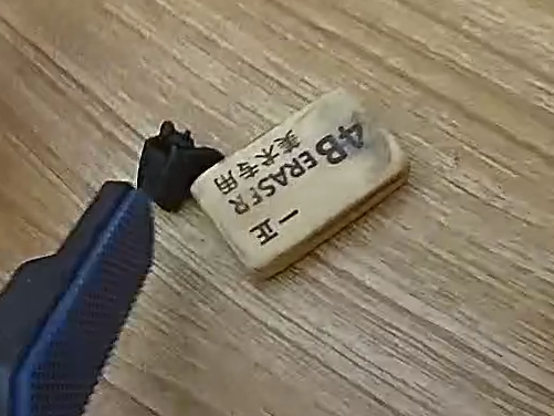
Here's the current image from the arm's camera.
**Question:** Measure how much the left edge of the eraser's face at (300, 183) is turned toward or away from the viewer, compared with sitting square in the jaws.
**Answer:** 0°

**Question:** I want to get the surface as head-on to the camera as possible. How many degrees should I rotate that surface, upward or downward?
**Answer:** Turn it downward by 22°

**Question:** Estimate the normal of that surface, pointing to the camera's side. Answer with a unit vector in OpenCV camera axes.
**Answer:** (-0.12, -0.35, -0.93)

